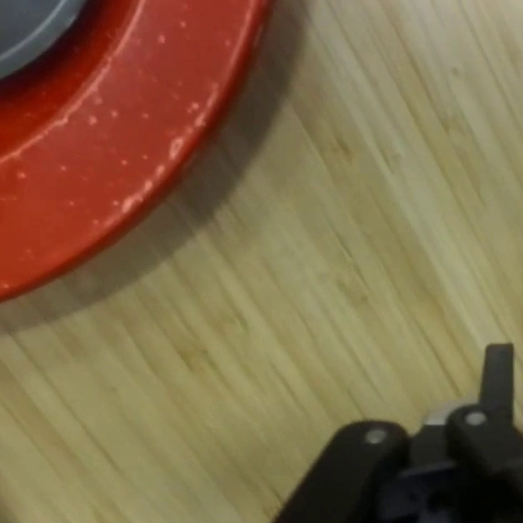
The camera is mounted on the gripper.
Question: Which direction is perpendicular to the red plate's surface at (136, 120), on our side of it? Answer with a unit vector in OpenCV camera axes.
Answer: [-0.44, 0.05, -0.90]

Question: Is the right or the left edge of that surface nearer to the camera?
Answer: The right edge.

